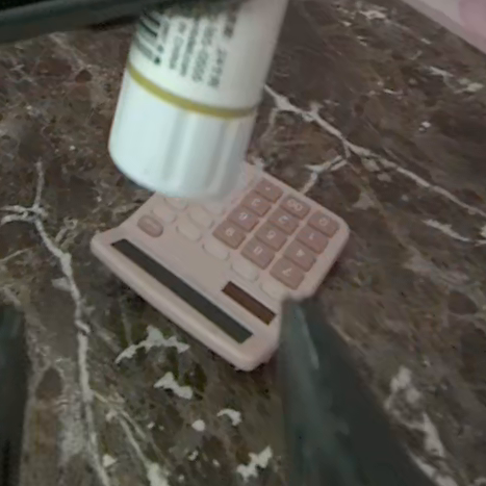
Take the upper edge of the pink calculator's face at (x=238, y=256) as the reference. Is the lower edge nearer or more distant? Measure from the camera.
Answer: Nearer.
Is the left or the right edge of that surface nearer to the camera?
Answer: Left.
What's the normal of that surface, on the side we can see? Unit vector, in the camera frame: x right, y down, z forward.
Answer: (0.13, -0.70, -0.70)
